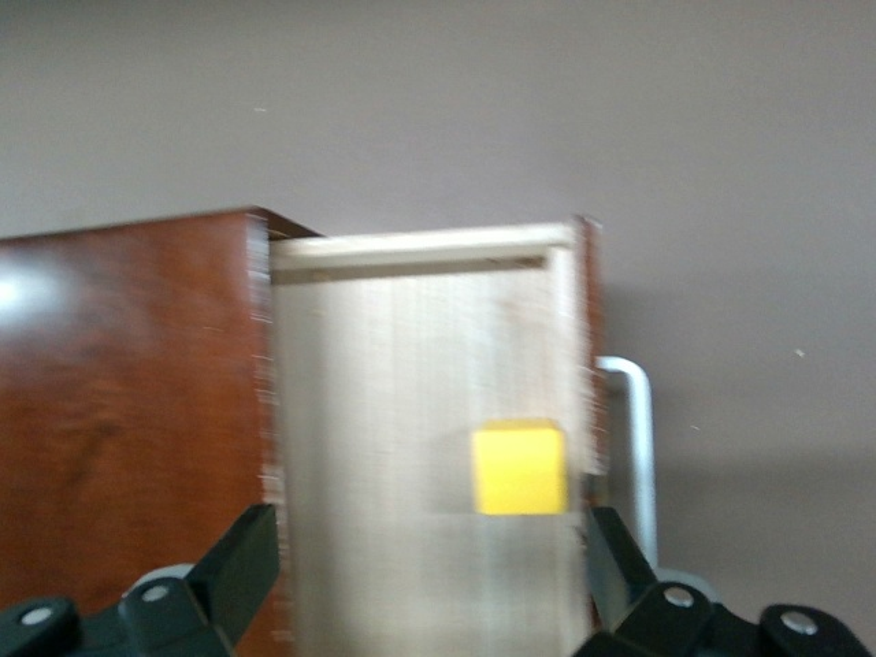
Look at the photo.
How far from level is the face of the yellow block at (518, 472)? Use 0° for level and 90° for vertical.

4 degrees

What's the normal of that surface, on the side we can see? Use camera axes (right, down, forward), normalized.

x=-0.19, y=-0.08, z=-0.98

